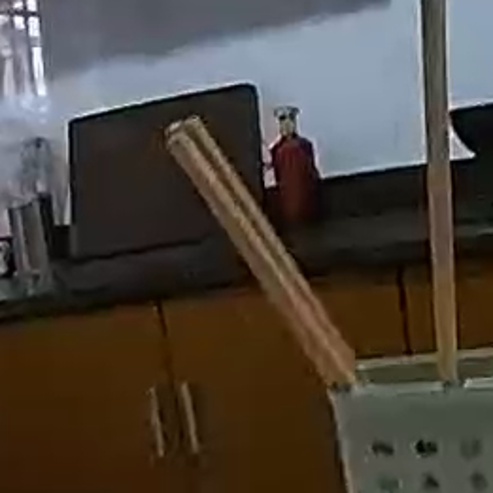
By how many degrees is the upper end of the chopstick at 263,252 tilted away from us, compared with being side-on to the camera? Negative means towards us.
-9
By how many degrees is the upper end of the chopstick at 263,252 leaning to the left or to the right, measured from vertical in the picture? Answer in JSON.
{"direction": "left", "degrees": 33}
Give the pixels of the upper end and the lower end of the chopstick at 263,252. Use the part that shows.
177,120 and 350,385
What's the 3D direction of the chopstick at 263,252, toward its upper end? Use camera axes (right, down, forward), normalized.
[-0.55, -0.82, -0.14]
